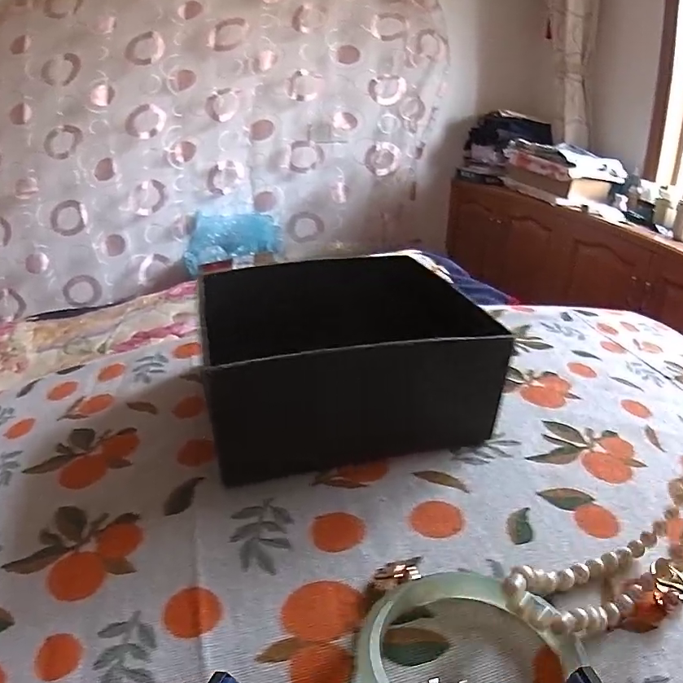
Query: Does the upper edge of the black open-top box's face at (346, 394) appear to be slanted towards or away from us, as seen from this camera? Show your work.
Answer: Normal (right, down, forward): x=0.26, y=0.42, z=-0.87
Result: Towards
